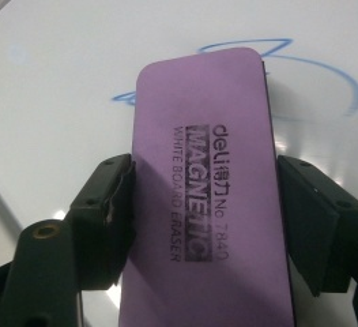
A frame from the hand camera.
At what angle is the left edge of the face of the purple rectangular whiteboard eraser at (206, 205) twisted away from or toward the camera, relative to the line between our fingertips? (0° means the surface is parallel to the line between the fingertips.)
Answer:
away from the camera by 15°
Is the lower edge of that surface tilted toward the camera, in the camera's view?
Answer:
yes
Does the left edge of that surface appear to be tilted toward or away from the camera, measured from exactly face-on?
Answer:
away from the camera
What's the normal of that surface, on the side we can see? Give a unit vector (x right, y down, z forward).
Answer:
(-0.24, -0.31, -0.92)
